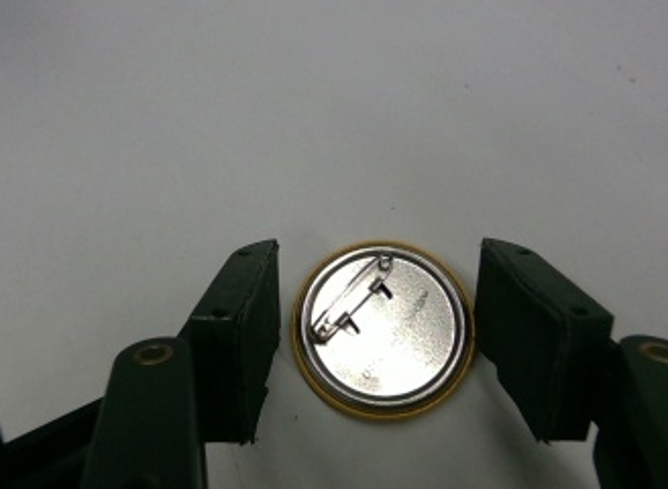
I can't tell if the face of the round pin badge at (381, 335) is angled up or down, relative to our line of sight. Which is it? up
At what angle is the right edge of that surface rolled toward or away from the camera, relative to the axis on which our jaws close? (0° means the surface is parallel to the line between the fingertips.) 1 deg toward
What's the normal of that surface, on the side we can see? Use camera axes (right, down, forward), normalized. [-0.03, -0.45, -0.89]
